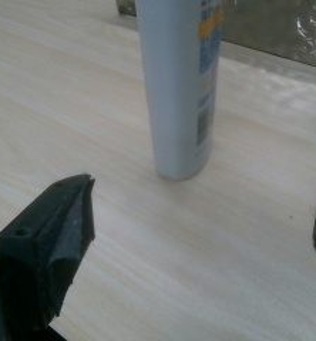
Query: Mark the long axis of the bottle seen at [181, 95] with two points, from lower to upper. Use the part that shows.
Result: [181, 179] and [180, 0]
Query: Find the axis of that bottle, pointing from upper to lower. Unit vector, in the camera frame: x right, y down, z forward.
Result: [0.06, 0.65, 0.76]
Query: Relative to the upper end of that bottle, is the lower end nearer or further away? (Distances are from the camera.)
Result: Further away.
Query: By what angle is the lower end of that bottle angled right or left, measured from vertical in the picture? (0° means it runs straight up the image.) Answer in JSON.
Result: {"direction": "none", "degrees": 0}
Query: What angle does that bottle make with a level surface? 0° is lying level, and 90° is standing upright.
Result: 89°.
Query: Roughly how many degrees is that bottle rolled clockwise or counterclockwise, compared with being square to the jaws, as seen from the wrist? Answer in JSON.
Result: {"direction": "counterclockwise", "degrees": 2}
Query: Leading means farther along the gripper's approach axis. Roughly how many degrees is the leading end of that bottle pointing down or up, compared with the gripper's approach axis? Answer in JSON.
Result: {"direction": "down", "degrees": 58}
